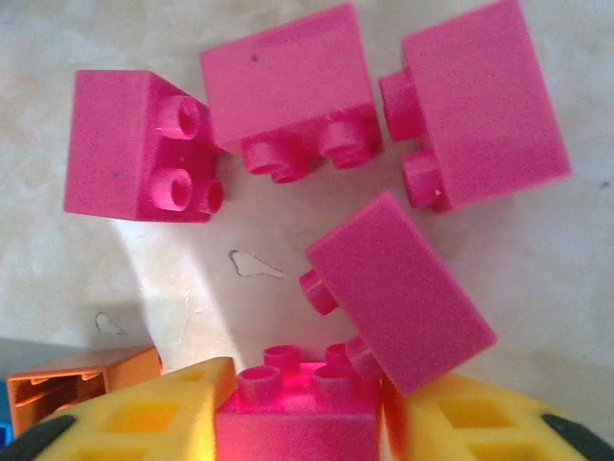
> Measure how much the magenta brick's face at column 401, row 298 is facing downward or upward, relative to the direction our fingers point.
26° up
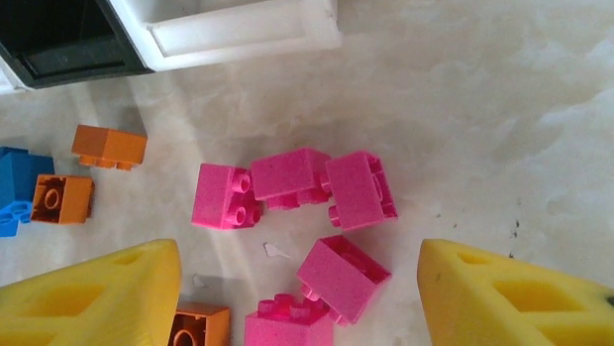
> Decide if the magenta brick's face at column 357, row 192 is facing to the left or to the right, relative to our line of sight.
Left
